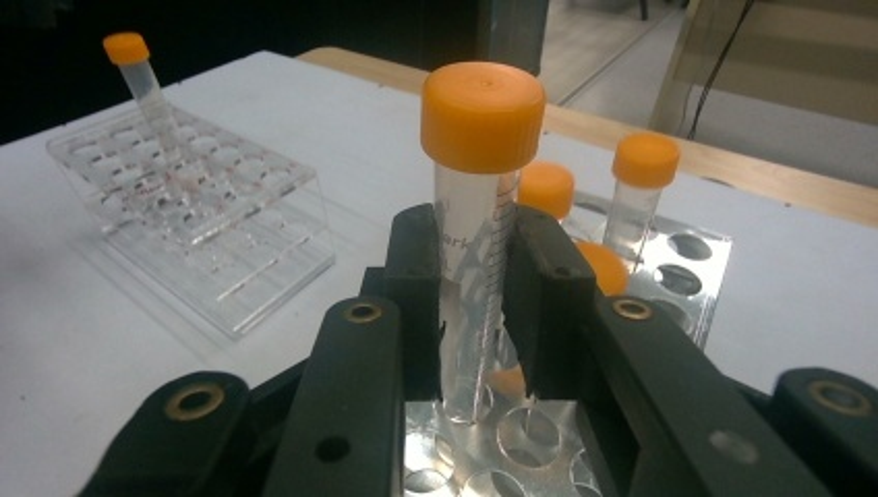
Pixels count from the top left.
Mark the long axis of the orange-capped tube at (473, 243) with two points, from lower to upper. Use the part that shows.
(466, 422) and (480, 63)
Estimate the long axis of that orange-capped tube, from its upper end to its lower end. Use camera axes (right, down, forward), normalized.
(0.02, 0.77, 0.63)
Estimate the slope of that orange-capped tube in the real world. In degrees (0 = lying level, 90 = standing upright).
87 deg
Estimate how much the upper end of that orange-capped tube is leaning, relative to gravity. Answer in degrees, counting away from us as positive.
3
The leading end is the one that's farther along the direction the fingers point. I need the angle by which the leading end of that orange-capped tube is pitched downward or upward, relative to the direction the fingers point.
down by 69 deg
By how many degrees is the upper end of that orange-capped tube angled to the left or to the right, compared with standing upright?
left by 1 deg
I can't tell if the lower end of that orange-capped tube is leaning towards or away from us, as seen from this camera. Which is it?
away
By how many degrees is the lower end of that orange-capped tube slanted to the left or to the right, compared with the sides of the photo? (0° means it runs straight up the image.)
left by 2 deg
